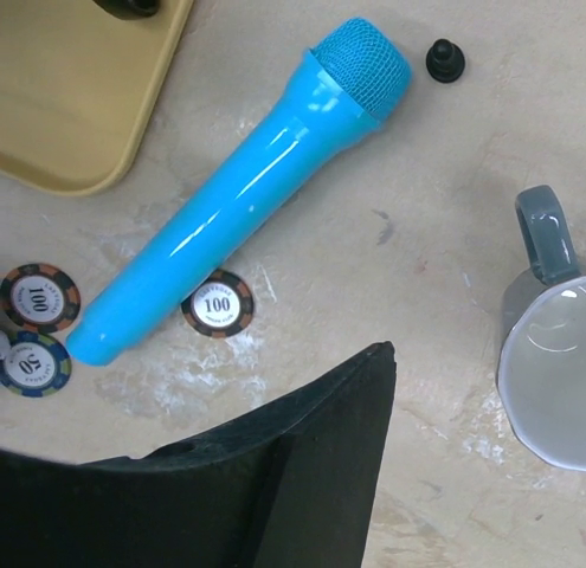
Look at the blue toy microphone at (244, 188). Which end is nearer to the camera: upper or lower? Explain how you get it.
Ends: lower (79, 361); upper (389, 39)
Axis, upper to lower (right, down, forward): [-0.62, 0.65, 0.43]
Result: upper
